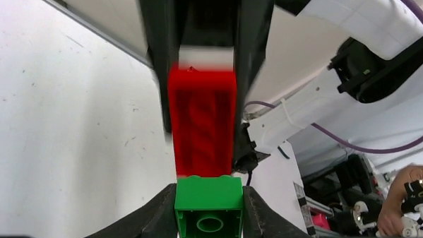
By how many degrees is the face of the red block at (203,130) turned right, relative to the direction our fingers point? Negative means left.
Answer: 1
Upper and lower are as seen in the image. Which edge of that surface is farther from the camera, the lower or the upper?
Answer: the lower edge
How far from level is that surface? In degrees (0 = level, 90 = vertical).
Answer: 82 degrees
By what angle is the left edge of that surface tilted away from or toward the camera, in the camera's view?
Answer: away from the camera by 2 degrees
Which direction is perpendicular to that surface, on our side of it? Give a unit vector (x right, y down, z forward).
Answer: (-0.01, 0.54, -0.84)
